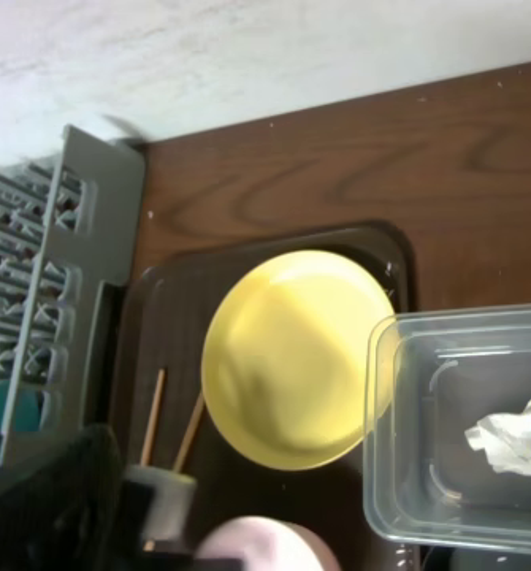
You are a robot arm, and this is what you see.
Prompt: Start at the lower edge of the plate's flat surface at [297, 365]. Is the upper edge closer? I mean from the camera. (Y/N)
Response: N

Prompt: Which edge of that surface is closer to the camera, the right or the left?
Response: right

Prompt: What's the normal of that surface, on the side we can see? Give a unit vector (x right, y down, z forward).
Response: (-0.50, -0.28, -0.82)

